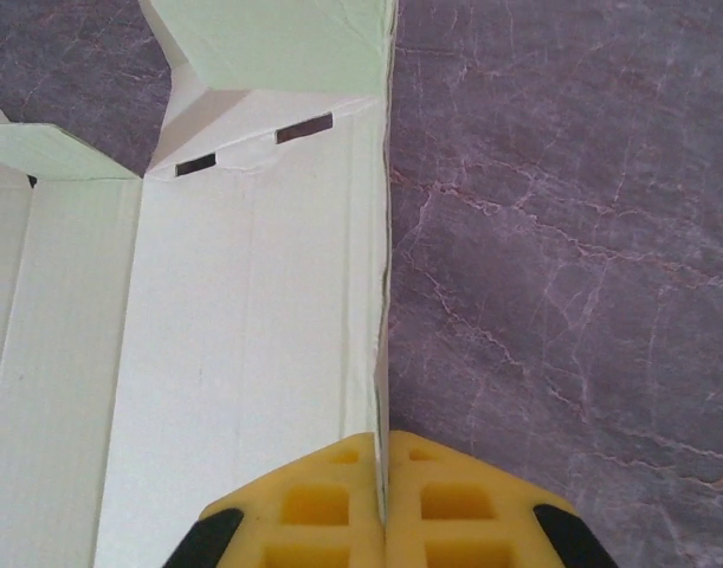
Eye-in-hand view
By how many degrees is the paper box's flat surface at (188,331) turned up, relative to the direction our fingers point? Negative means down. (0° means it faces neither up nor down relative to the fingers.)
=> 41
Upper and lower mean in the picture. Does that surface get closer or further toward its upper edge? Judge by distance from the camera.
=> Further
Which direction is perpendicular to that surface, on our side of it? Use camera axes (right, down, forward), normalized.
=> x=-0.04, y=-0.25, z=-0.97
